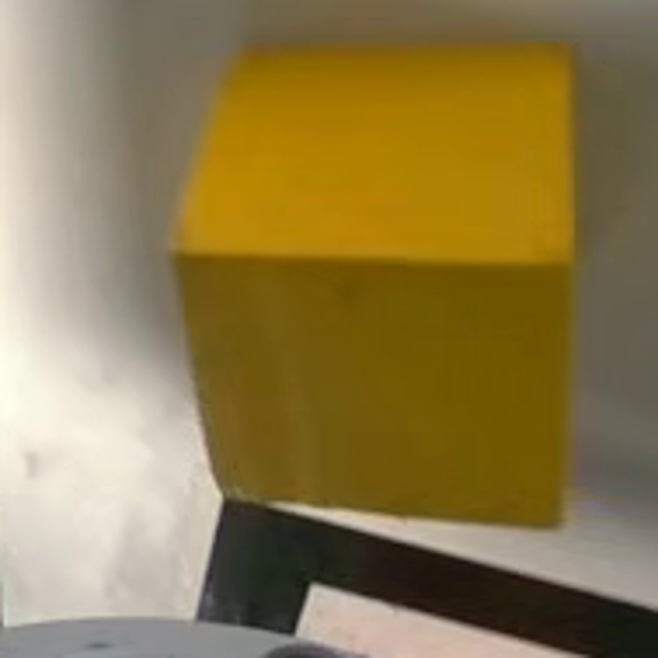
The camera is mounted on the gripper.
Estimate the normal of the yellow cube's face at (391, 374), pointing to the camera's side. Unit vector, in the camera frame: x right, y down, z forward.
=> (-0.12, 0.67, -0.73)
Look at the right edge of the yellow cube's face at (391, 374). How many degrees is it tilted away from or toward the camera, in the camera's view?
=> 7 degrees toward
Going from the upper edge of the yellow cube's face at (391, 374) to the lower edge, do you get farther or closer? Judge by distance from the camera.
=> farther
